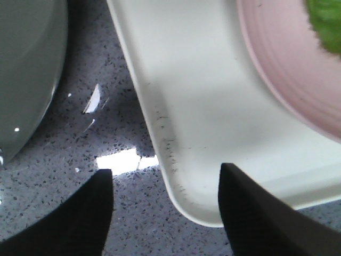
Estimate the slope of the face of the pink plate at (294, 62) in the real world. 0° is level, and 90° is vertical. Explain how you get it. Normal (right, down, forward): [-0.03, 0.11, -0.99]
Up: [-0.08, 0.17, -0.98]
Result: 5 deg
